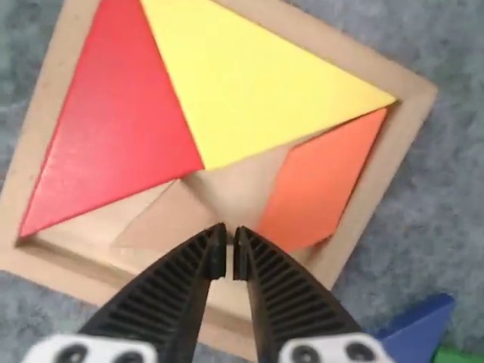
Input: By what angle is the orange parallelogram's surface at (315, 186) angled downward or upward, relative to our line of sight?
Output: 14° down
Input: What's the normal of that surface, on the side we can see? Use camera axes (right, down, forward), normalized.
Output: (0.03, 0.22, -0.97)
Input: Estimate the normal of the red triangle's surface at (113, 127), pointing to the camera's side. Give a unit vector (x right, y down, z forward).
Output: (0.04, 0.16, -0.99)
